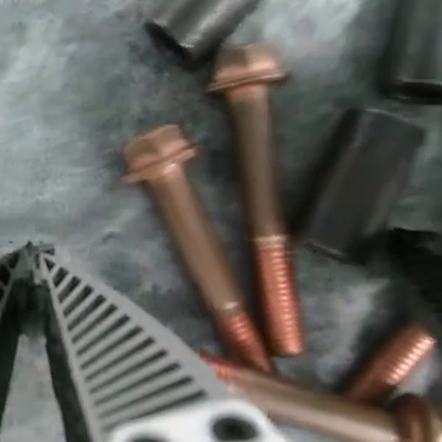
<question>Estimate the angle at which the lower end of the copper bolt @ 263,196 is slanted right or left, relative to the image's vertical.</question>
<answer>right by 9°</answer>
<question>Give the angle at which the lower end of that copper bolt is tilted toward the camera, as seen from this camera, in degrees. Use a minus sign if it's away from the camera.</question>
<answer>-7</answer>
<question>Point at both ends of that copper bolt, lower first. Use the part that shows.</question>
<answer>288,355 and 240,45</answer>
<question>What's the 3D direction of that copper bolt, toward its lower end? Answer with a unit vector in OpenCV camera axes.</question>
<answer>(0.14, 0.98, 0.15)</answer>
